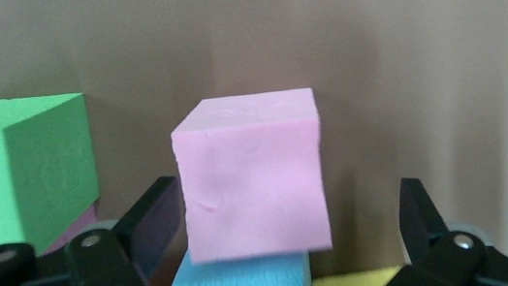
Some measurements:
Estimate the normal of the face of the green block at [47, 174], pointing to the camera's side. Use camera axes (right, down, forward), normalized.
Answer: [0.99, -0.07, -0.15]
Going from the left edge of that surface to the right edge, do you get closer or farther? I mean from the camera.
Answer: farther
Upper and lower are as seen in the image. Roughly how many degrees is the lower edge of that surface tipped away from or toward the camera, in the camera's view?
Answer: toward the camera by 1 degree
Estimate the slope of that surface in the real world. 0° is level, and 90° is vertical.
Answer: 89 degrees
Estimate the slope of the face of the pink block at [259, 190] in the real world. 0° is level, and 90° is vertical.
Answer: 9 degrees
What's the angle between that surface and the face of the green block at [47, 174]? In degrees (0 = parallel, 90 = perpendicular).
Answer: 80 degrees
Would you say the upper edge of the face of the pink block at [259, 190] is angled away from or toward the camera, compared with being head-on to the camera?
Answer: toward the camera
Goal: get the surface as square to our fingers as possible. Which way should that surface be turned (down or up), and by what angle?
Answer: turn it up by 5 degrees
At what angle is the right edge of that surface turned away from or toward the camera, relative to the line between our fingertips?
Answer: away from the camera by 12 degrees
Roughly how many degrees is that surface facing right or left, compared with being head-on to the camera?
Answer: right by 5 degrees
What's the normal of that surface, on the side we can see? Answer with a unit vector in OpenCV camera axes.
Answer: [0.06, 0.37, -0.93]
